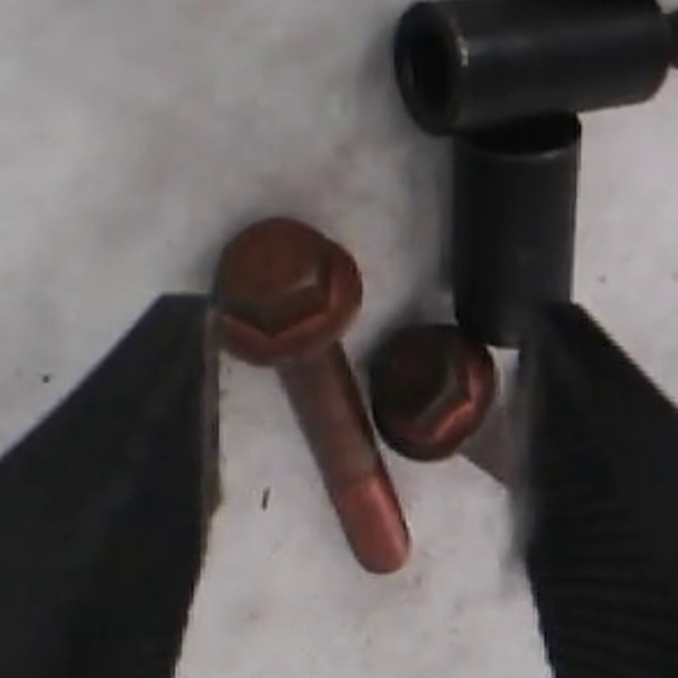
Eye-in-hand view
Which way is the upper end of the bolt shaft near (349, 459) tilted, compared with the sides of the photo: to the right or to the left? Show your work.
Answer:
Ends: upper (311, 352); lower (389, 573)
Result: Left
